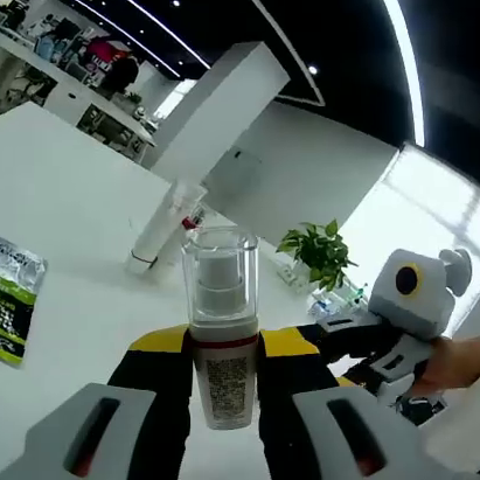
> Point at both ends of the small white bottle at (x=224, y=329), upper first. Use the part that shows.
(x=220, y=227) and (x=228, y=428)
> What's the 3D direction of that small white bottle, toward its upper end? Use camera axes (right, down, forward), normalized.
(-0.03, -0.99, -0.15)
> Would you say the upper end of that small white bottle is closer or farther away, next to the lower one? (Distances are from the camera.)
closer
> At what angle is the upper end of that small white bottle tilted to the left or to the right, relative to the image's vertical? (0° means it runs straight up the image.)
2° left
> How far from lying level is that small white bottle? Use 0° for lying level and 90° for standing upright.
48°
